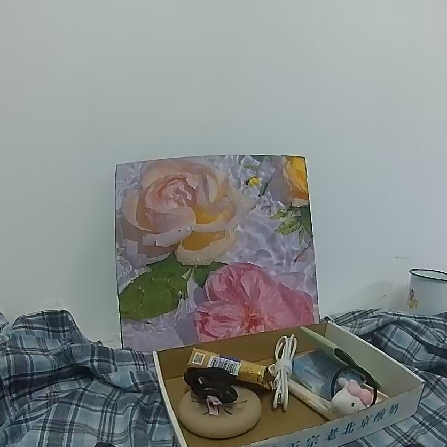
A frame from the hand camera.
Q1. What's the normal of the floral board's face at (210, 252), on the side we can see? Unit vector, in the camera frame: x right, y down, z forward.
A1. x=0.09, y=-0.26, z=-0.96

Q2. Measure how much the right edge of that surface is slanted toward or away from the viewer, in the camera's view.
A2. 3 degrees away

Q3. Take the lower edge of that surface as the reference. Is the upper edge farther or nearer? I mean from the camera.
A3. farther

